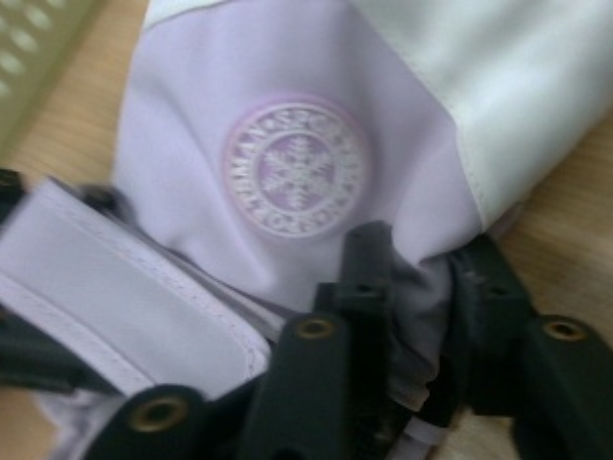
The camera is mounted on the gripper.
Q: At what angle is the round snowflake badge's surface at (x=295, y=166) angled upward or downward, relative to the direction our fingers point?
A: Downward by 2 degrees.
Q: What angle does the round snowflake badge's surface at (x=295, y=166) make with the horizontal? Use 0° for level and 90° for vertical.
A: 45 degrees.
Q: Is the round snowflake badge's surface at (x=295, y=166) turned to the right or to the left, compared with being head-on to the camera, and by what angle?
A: To the left by 7 degrees.
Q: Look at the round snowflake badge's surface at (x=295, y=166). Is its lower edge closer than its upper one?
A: No.
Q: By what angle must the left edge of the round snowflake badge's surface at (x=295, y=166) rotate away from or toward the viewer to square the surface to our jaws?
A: Turn it away from the viewer by 2 degrees.
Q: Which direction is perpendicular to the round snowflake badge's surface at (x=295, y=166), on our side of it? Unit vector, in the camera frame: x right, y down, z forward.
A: x=-0.10, y=0.31, z=-0.94
